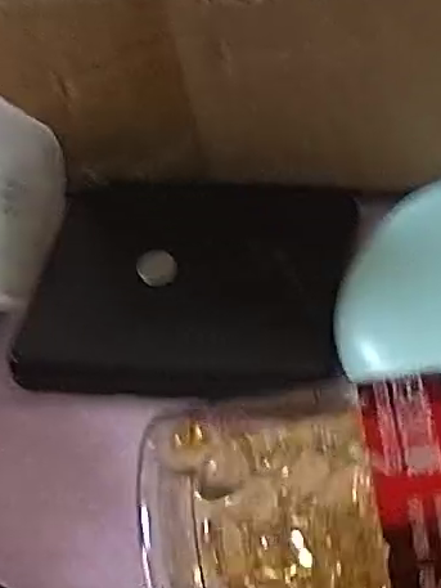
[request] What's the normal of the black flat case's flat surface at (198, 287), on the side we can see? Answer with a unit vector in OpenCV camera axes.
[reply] (-0.20, -0.63, -0.75)
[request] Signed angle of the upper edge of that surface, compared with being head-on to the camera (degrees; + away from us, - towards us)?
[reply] 41
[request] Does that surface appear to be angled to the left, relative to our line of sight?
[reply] yes
